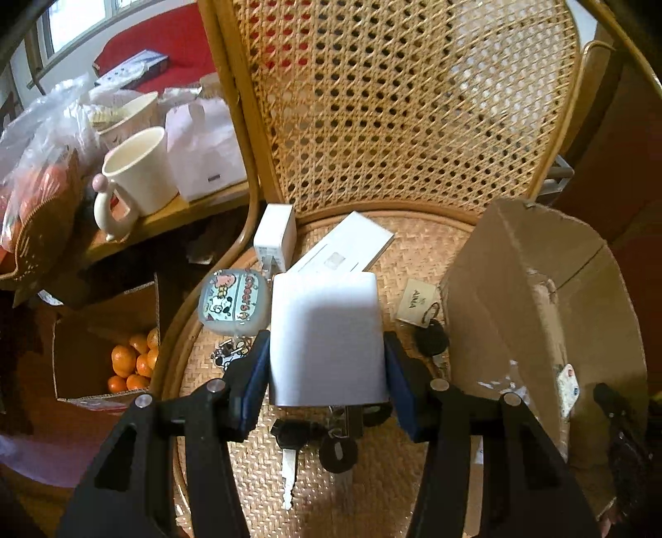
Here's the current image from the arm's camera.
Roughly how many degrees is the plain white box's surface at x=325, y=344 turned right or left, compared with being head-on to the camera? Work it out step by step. Normal (right, down, forward): x=0.00, y=-0.45, z=-0.89
Result: left by 1°
